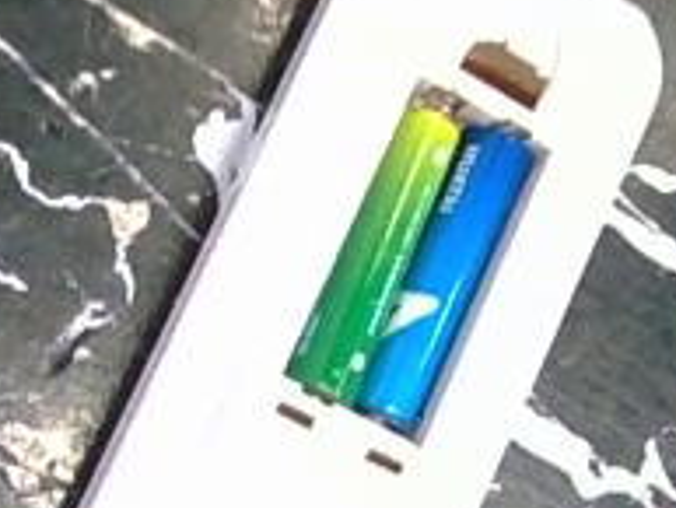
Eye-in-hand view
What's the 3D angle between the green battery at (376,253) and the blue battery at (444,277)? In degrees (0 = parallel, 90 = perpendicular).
0 degrees
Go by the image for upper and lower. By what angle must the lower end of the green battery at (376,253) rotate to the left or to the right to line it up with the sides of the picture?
turn it right by 23 degrees
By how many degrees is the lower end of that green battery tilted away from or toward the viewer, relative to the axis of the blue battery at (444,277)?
0 degrees
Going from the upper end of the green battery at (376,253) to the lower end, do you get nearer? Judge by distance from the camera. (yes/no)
yes
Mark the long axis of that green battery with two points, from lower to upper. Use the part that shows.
(316,393) and (439,107)
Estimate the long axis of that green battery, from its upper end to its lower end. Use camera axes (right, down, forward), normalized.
(-0.37, 0.87, -0.33)
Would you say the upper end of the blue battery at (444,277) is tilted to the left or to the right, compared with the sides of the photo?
right
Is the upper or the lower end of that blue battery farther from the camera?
upper
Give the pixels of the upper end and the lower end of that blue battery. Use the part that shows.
(507,127) and (384,421)
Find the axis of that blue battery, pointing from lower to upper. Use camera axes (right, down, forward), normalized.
(0.37, -0.87, 0.33)
